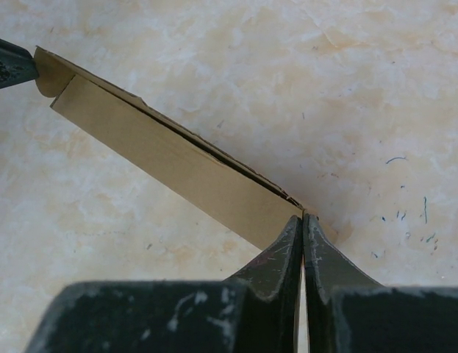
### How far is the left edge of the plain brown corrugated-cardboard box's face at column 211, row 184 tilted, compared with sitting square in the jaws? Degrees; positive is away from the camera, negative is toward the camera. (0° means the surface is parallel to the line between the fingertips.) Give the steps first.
Normal (right, down, forward): [-0.49, -0.10, -0.87]
Line between the fingertips: [0.97, 0.00, -0.24]
Result: 15

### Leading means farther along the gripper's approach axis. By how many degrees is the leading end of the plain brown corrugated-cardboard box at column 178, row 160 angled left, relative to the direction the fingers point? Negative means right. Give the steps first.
Ends: left column 25, row 62; right column 291, row 232
Axis, right to left (right, down, forward): [-0.75, -0.48, 0.46]
Fingers: [0.16, -0.76, 0.63]
Result: 58

